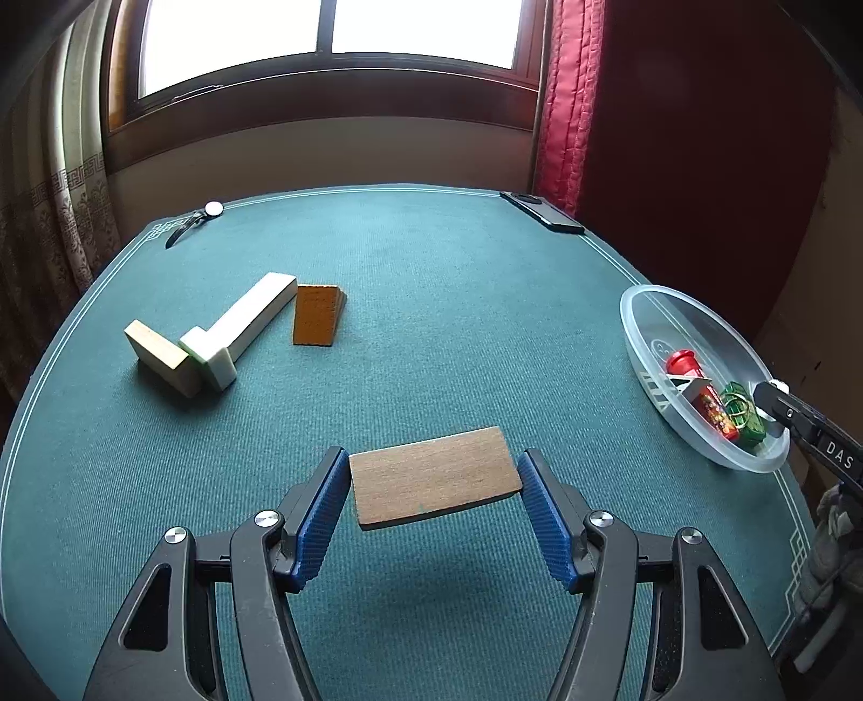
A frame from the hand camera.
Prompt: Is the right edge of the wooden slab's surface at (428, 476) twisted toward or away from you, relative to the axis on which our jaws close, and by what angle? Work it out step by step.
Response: Normal (right, down, forward): x=0.01, y=-0.72, z=-0.69
Line between the fingertips: x=1.00, y=0.01, z=0.01
Result: 0°.

